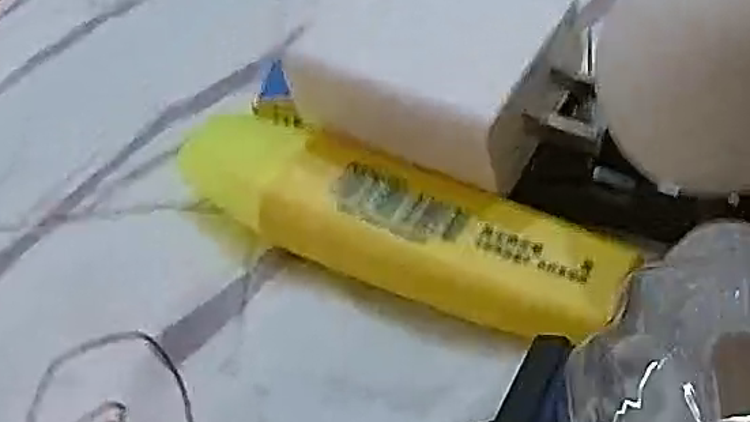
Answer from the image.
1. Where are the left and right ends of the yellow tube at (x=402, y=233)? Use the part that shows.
(x=185, y=140) and (x=626, y=315)
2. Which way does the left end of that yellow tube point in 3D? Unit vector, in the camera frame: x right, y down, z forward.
x=-0.81, y=-0.31, z=0.50
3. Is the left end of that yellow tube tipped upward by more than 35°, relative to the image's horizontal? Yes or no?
No
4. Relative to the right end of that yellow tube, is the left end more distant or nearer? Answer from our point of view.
More distant
